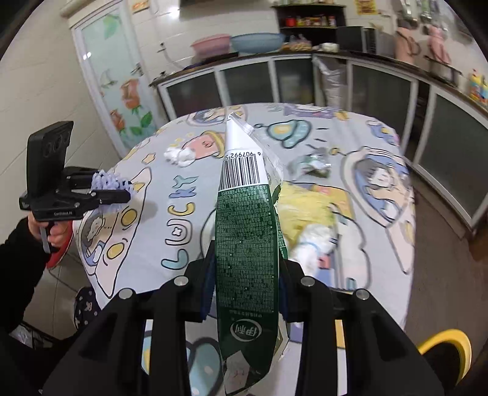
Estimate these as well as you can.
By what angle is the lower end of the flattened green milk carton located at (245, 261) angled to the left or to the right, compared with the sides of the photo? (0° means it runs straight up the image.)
To the right by 2 degrees.
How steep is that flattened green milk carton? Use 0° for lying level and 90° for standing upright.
29 degrees.
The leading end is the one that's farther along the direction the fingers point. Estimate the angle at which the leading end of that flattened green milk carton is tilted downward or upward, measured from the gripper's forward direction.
Upward by 60 degrees.
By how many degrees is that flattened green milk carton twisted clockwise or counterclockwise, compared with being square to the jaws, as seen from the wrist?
Counterclockwise by 3 degrees.
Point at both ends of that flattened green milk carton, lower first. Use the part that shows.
(251, 395) and (240, 122)
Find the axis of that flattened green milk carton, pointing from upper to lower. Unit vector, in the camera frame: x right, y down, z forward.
x=0.04, y=0.96, z=-0.26
